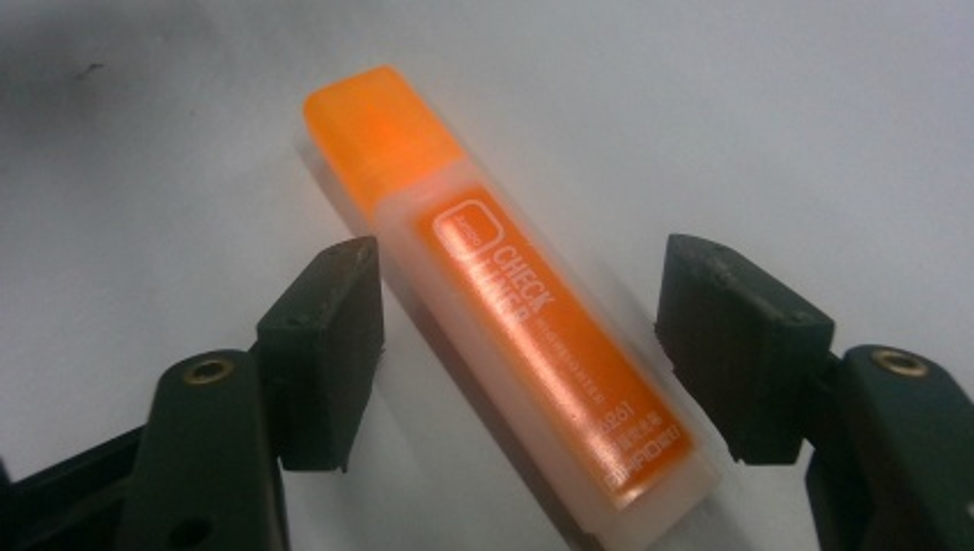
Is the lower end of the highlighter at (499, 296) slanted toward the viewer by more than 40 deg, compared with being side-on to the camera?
No
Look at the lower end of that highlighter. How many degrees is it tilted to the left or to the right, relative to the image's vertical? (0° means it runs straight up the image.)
36 deg to the right
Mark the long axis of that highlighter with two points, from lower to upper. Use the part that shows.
(667, 530) and (339, 73)
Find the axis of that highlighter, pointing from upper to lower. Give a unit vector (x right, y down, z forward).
x=0.54, y=0.76, z=-0.36
